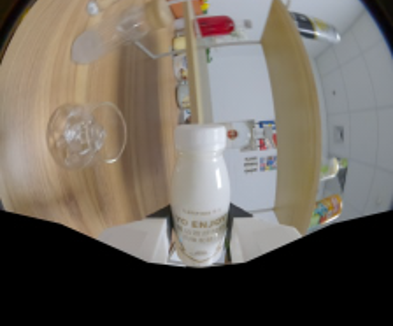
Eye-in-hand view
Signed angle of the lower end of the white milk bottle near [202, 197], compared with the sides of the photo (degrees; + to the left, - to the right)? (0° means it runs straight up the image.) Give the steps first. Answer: Ends: lower [200, 265]; upper [202, 125]
Result: 1
